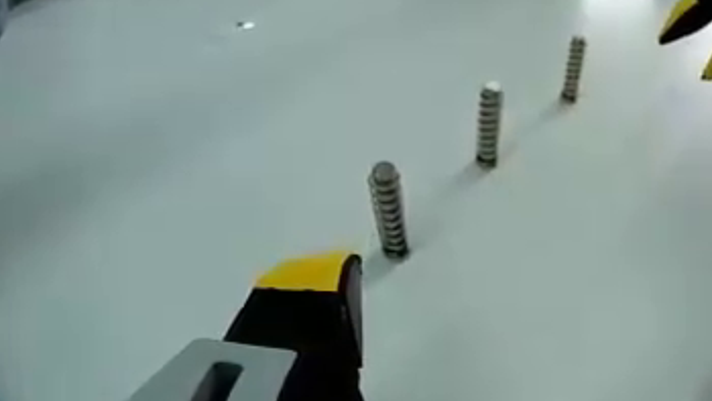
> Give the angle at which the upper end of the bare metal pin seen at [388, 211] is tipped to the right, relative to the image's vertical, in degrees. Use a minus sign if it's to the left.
-9
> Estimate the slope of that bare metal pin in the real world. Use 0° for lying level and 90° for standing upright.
89 degrees
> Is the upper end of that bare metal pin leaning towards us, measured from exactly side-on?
Yes
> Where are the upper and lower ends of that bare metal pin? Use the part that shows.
[381, 161] and [397, 259]
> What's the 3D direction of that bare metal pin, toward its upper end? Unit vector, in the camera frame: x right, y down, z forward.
x=-0.13, y=-0.71, z=-0.69
